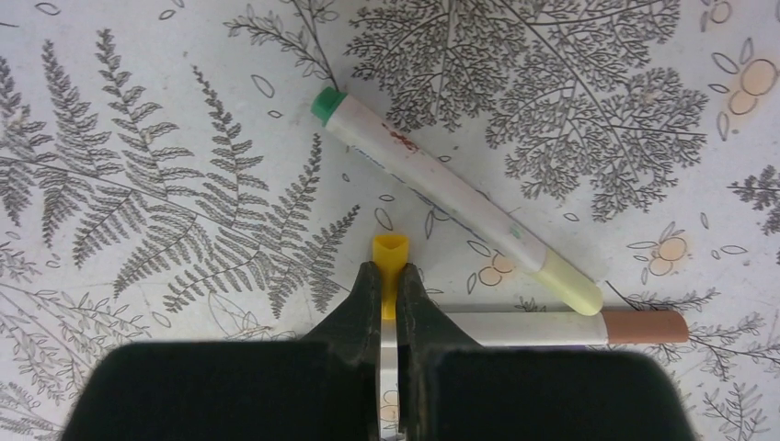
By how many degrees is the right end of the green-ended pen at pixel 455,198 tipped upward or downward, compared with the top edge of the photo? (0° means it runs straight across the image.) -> 37 degrees down.
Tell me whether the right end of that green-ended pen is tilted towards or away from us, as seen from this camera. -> Away.
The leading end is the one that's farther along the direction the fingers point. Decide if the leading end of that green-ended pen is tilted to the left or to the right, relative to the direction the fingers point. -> Left.
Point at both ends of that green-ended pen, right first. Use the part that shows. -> 601,308 and 318,96
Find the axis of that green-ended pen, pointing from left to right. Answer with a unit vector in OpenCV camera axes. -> [0.80, 0.56, 0.22]
